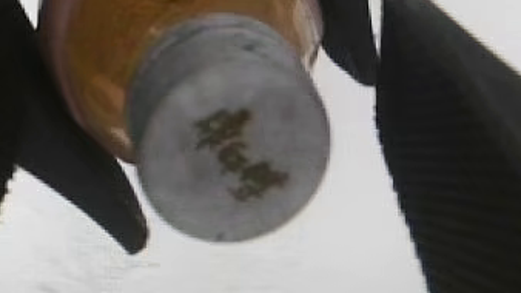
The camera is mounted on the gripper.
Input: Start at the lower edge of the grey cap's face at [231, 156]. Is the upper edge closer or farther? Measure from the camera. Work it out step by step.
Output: Normal (right, down, forward): x=0.21, y=0.41, z=-0.89
Result: Closer.
